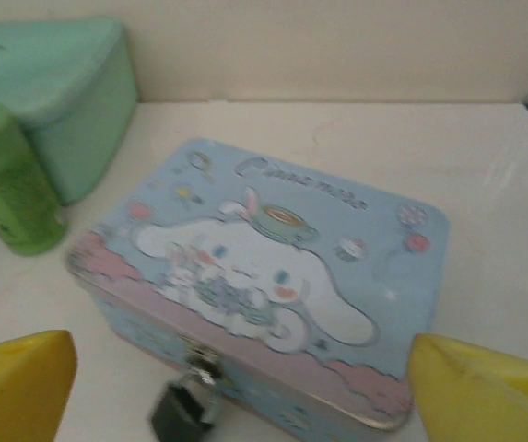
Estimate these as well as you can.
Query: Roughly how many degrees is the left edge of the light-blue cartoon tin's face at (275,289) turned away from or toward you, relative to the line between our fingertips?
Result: 2° away
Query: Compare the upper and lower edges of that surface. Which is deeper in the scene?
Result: Upper
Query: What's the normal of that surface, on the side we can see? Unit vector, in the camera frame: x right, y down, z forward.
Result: [0.02, -0.68, -0.73]
